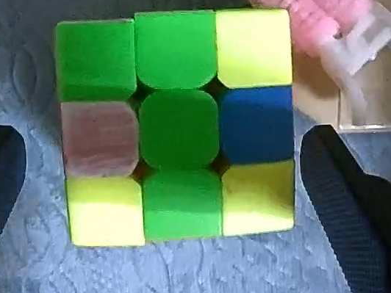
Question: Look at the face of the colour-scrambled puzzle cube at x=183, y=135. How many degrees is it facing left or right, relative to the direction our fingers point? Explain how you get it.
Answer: Normal (right, down, forward): [0.11, 0.22, -0.97]
Fingers: [-0.08, -0.53, 0.84]
Result: right by 1°

